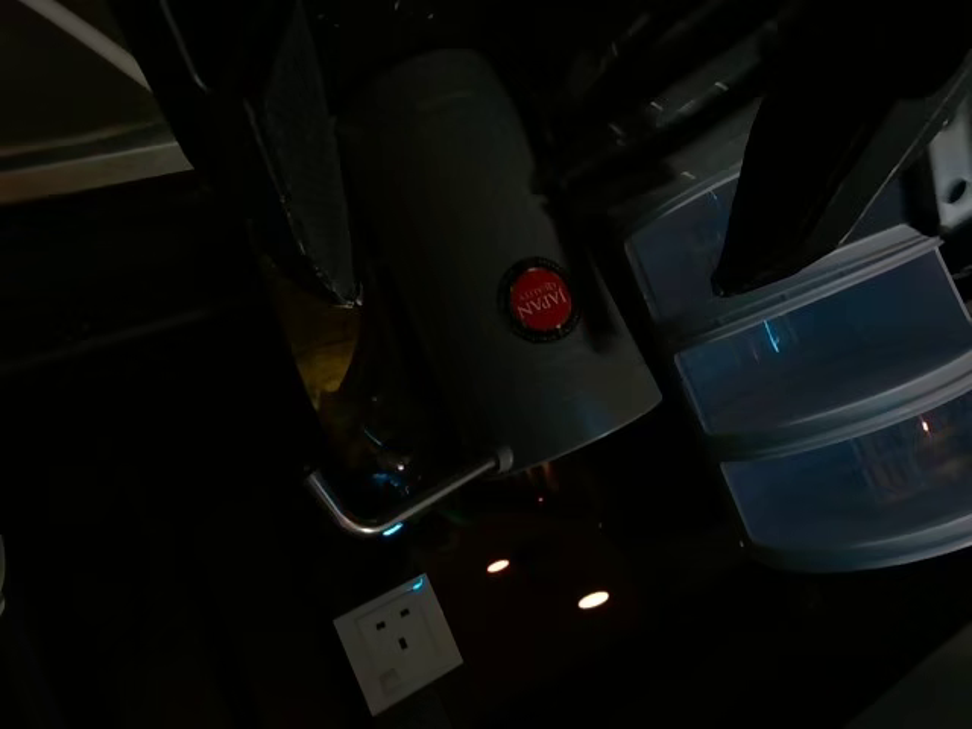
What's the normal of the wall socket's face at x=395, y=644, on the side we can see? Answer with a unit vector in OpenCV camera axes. (0.31, -0.18, -0.93)
